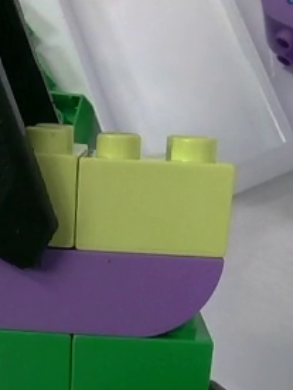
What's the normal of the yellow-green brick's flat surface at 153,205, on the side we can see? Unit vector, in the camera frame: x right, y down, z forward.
x=0.05, y=0.13, z=-0.99
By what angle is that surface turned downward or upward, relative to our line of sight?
8 degrees down
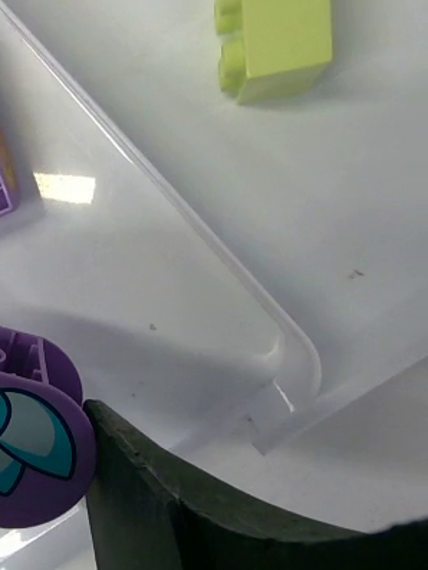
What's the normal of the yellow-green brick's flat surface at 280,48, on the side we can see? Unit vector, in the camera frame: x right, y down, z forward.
x=-0.02, y=0.12, z=-0.99
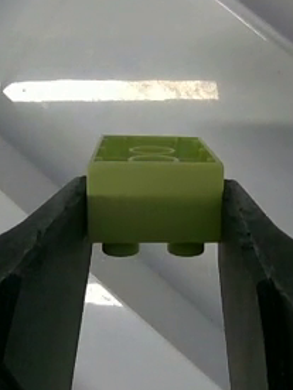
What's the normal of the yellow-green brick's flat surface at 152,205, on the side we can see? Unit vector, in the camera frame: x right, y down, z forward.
x=-0.09, y=0.28, z=-0.96
